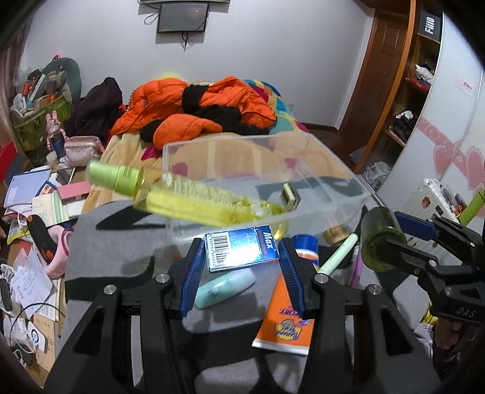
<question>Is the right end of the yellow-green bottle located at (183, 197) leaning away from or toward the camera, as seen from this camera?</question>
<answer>away</answer>
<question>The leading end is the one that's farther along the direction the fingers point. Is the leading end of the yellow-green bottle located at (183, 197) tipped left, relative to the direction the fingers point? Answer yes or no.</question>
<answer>no</answer>
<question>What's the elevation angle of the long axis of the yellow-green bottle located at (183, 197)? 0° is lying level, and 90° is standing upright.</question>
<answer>26 degrees</answer>
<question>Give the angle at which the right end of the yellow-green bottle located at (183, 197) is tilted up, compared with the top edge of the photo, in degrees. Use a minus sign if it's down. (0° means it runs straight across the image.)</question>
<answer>-14</answer>
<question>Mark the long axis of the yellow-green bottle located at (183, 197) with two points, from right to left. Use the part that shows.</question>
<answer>(282, 220) and (86, 170)</answer>
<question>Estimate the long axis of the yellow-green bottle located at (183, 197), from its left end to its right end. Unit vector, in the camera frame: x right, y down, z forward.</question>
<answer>[0.80, 0.23, 0.55]</answer>
